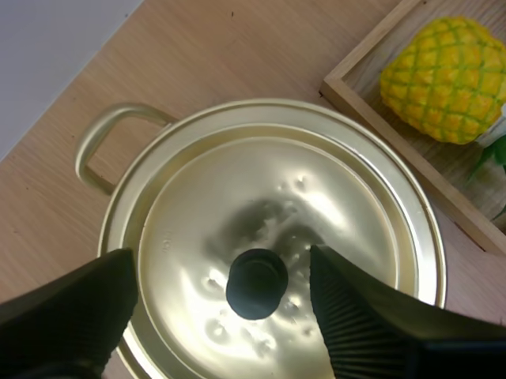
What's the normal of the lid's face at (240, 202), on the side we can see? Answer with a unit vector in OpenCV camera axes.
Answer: x=-0.14, y=-0.01, z=-0.99
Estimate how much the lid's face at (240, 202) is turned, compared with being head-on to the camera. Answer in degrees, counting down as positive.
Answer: 2
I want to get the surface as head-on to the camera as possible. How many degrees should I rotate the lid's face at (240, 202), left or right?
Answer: Turn it right by 10°.
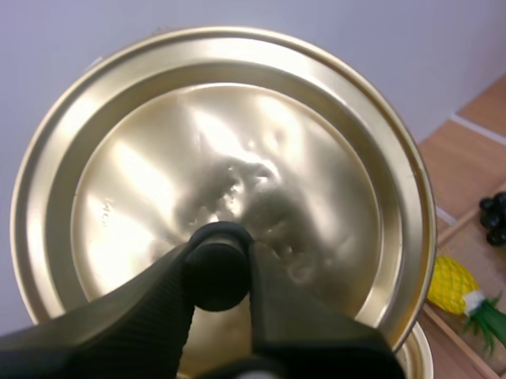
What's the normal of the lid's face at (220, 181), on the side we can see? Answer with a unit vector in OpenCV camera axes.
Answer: x=0.01, y=0.05, z=-1.00
